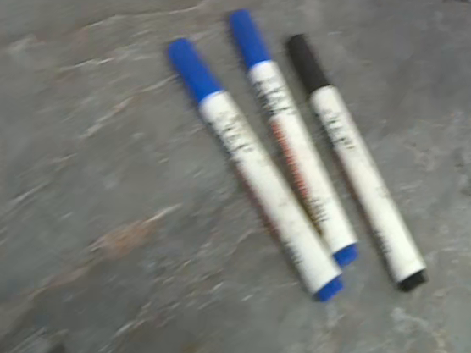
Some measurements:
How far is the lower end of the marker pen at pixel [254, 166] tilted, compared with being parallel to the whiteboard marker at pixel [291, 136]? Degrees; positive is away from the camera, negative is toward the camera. 5
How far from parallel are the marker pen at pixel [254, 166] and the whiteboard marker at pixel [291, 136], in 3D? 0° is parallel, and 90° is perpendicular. 10 degrees
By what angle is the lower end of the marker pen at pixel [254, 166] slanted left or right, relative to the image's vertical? 32 degrees right
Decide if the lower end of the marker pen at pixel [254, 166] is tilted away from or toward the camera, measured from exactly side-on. Toward
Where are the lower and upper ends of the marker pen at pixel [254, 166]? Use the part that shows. [334, 294] and [175, 40]
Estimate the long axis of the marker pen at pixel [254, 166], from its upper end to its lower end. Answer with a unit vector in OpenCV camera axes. [0.52, 0.80, -0.29]
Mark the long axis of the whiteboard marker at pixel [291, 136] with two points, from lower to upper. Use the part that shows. [349, 264] and [235, 11]
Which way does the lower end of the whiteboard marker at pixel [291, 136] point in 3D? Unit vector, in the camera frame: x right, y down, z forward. [0.37, 0.86, -0.36]
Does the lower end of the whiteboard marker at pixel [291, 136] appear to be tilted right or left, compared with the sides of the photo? Right
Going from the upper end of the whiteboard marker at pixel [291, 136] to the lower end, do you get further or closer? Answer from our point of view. Closer
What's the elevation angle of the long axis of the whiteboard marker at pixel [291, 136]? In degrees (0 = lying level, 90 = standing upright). 1 degree
